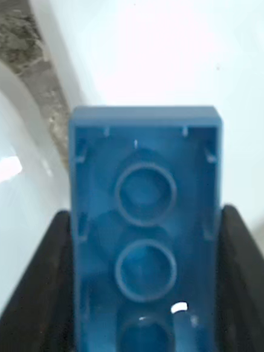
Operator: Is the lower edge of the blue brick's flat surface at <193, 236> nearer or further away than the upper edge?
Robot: Further away
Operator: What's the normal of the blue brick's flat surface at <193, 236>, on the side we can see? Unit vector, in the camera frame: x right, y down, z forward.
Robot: (-0.03, 0.35, -0.94)
